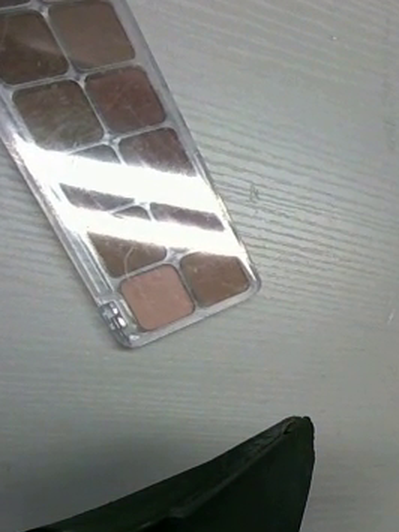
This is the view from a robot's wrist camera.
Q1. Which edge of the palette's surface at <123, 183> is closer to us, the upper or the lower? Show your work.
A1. Normal (right, down, forward): [0.14, -0.08, -0.99]
Result: the lower edge

